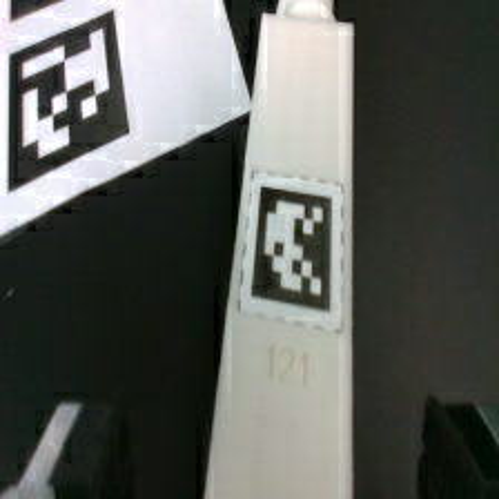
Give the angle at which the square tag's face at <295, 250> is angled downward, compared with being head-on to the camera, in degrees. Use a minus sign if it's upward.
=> -32
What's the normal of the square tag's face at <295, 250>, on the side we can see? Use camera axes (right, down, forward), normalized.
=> x=-0.04, y=-0.53, z=-0.84
